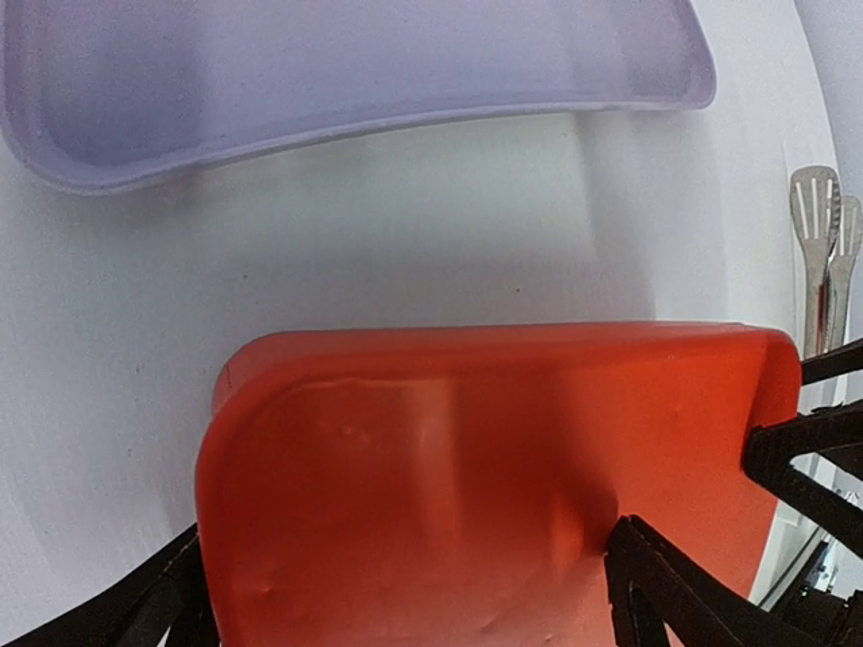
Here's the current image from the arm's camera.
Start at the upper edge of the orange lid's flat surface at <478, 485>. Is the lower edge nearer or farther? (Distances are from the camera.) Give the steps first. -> Normal (right, down, forward): x=0.34, y=0.10, z=-0.93
Result: farther
